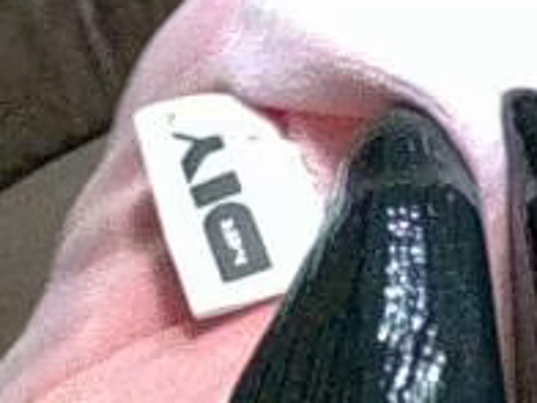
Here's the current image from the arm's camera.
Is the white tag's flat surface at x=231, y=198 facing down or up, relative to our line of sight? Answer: up
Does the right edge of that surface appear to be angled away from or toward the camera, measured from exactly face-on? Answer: toward
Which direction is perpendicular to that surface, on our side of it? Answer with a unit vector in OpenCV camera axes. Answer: x=-0.39, y=-0.52, z=-0.76
